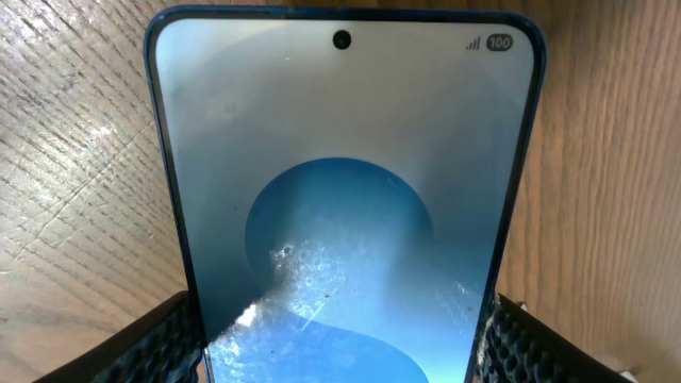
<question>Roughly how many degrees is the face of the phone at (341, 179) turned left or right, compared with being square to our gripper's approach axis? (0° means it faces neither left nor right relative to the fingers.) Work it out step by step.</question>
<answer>Normal (right, down, forward): x=-0.05, y=0.37, z=-0.93
Fingers: x=0.01, y=-0.44, z=0.90
Result: 2 degrees left</answer>
